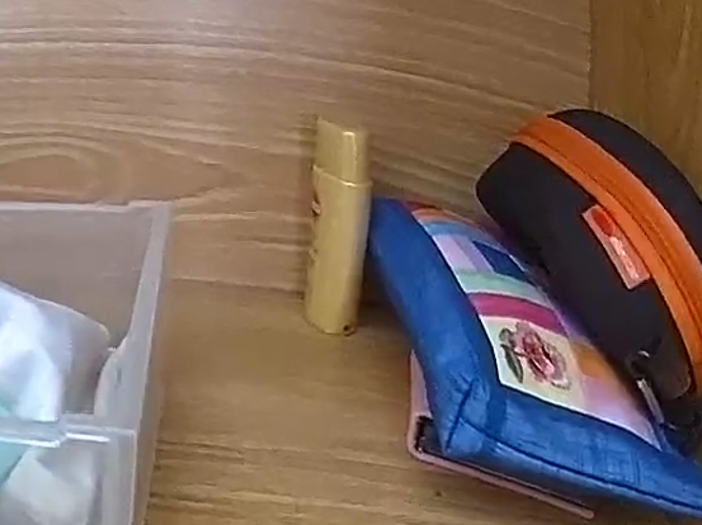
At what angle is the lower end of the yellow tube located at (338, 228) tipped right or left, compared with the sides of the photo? 4° left
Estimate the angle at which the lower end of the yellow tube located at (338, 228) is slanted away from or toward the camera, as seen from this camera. 17° away from the camera
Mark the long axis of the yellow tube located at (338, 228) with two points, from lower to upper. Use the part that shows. (328, 334) and (342, 122)
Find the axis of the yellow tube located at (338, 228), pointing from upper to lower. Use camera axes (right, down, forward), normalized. x=-0.14, y=0.94, z=0.32
